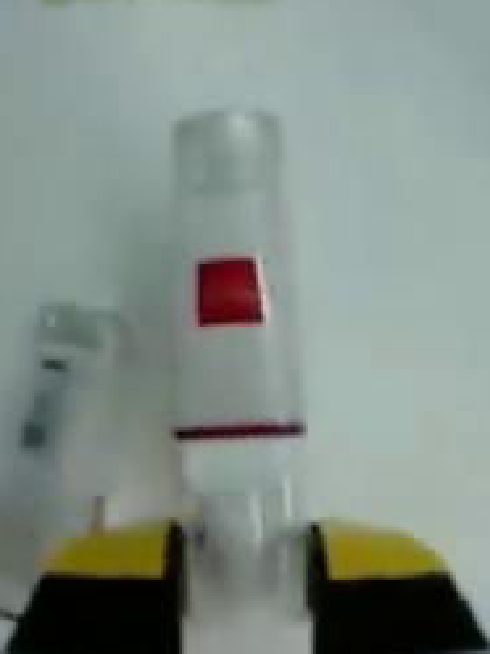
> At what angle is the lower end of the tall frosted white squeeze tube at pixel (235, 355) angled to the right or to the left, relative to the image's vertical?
To the right by 3°.
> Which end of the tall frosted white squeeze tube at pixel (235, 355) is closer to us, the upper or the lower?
The lower end.
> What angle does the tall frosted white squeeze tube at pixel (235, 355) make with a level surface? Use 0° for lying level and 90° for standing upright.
3°.
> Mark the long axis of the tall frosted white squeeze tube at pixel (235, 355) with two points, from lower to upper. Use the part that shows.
(250, 597) and (223, 111)
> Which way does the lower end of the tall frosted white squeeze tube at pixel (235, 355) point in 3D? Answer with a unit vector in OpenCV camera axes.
[0.06, 0.96, -0.28]
